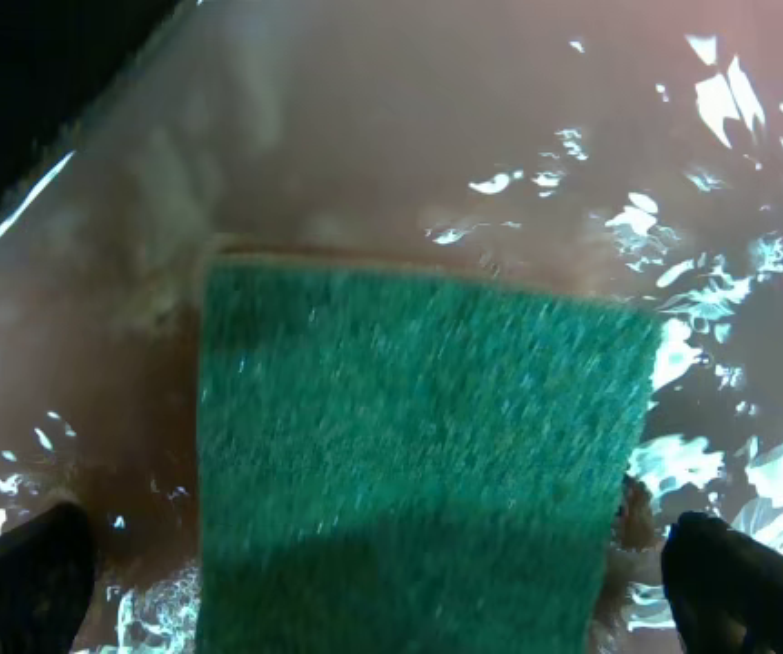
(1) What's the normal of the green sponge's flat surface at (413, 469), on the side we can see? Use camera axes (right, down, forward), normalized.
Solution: [0.08, 0.10, -0.99]
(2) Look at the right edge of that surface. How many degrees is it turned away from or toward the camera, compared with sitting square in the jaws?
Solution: away from the camera by 3 deg
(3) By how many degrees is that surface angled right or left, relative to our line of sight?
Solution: right by 7 deg
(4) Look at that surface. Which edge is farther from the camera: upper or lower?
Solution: the lower edge
